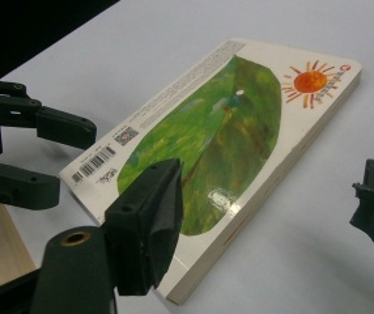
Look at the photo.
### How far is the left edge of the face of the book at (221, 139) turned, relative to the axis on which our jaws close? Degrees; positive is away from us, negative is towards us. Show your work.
Normal (right, down, forward): (-0.38, -0.60, -0.71)
Line between the fingertips: (0.98, 0.01, -0.19)
Result: 14

